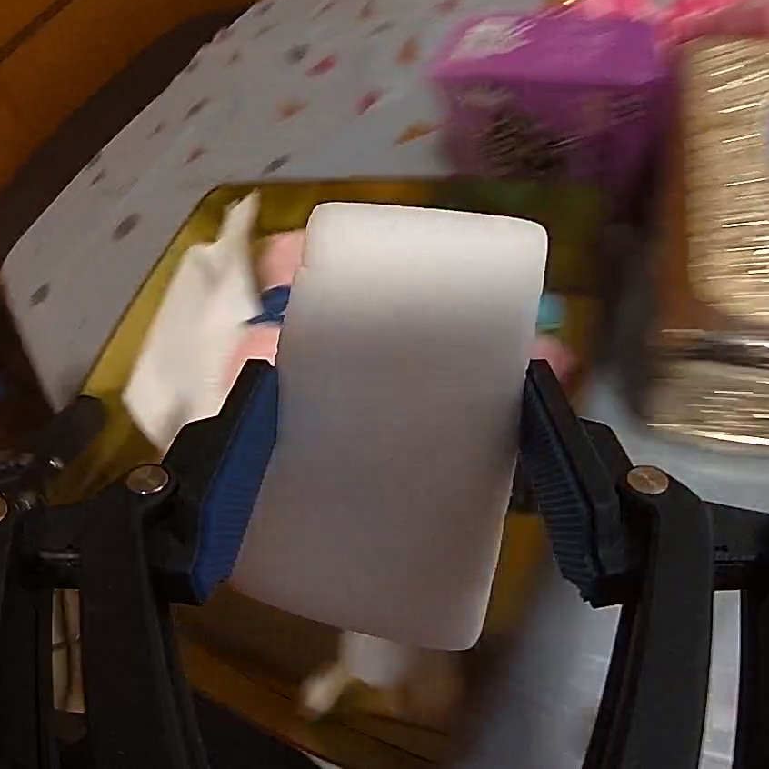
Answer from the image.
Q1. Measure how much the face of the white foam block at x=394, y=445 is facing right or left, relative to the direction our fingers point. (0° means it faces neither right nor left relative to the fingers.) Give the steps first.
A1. Normal (right, down, forward): [-0.19, 0.01, -0.98]
Fingers: [0.01, -0.52, 0.85]
Result: 12° left

